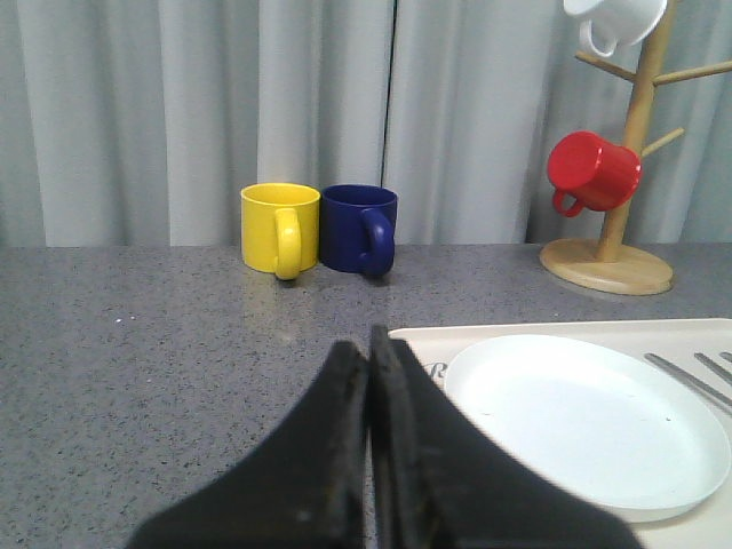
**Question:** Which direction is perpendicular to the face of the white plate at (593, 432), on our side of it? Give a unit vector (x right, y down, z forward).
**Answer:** x=0.04, y=-0.91, z=-0.41

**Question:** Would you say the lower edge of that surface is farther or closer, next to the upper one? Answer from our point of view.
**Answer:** closer

